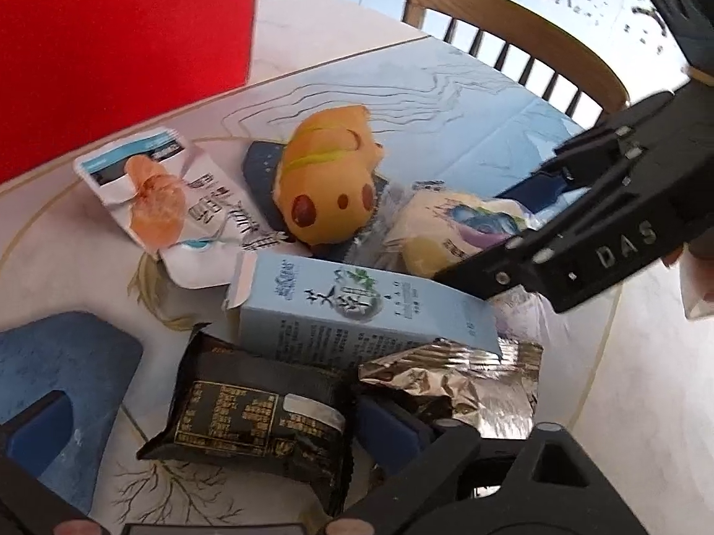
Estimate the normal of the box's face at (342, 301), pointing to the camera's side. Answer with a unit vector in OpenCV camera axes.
x=0.22, y=-0.69, z=-0.69

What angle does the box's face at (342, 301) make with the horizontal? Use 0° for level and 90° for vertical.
4°.

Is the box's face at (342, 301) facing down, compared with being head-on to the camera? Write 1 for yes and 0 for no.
0

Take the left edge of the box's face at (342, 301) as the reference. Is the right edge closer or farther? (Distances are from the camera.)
Farther.

